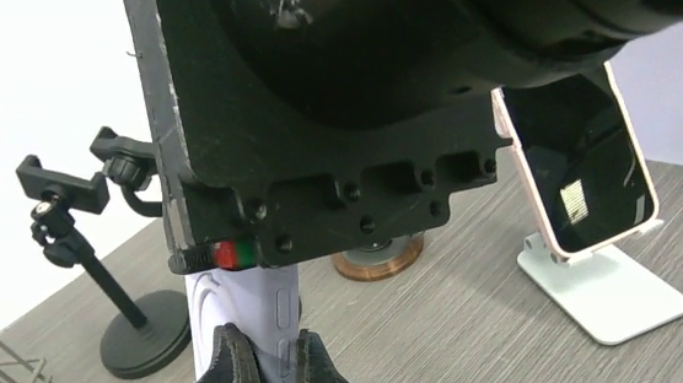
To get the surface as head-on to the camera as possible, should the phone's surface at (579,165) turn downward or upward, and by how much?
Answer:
turn it 6 degrees downward
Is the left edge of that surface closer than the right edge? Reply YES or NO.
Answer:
YES
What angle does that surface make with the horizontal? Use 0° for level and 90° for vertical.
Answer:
57 degrees
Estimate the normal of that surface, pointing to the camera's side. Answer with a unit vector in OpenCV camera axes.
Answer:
(0.10, -0.07, -0.99)
